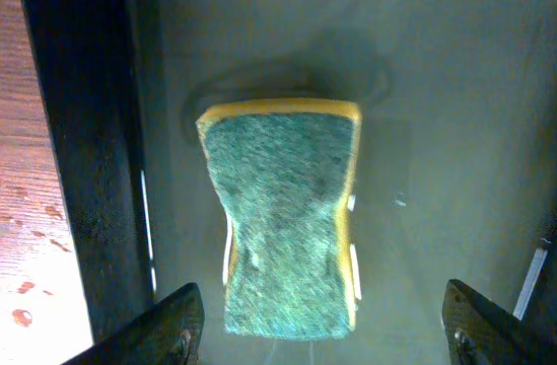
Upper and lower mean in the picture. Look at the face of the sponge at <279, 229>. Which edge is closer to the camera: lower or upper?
upper

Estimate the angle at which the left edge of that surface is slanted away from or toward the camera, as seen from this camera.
13° away

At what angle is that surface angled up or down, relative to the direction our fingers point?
6° up

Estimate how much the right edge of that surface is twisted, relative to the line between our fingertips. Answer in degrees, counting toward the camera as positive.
4

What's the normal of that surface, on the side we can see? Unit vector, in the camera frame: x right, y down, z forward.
(-0.20, 0.34, -0.92)

